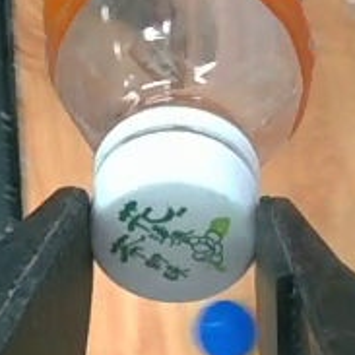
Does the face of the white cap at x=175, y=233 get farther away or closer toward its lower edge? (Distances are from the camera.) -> farther away
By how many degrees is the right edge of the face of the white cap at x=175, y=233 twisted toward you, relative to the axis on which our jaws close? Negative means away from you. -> -2
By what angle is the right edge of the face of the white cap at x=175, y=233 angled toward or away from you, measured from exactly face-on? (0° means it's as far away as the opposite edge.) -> toward by 1 degree
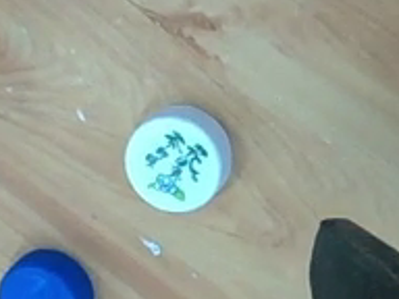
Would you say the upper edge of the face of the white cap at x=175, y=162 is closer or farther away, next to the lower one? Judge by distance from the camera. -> closer
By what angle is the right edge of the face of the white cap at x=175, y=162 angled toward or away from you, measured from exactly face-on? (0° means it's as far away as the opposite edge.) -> toward by 17 degrees
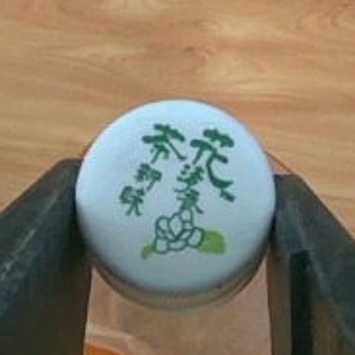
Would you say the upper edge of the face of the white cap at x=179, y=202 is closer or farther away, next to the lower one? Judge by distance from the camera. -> farther away
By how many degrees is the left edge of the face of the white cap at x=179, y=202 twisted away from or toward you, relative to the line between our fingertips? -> toward by 1 degree
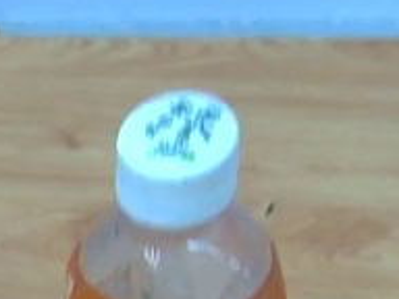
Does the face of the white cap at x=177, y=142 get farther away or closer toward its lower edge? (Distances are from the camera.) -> closer
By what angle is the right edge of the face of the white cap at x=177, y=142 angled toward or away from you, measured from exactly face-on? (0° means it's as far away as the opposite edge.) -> toward by 1 degree
